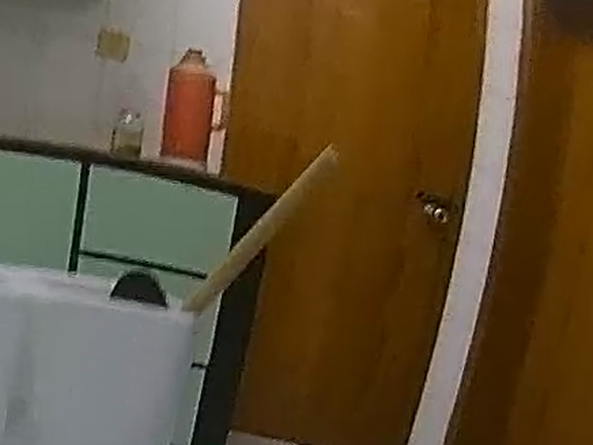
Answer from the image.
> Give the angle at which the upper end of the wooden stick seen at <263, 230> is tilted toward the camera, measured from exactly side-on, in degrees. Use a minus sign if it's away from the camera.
2
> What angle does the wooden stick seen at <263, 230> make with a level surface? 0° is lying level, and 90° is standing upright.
62°.
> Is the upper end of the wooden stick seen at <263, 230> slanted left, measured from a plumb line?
No.
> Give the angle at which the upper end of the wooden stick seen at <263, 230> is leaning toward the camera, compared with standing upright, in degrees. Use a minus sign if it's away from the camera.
2
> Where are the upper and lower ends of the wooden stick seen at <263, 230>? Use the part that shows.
<336, 148> and <190, 315>
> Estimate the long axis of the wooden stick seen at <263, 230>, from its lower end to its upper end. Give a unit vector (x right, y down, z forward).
(0.66, -0.75, 0.00)
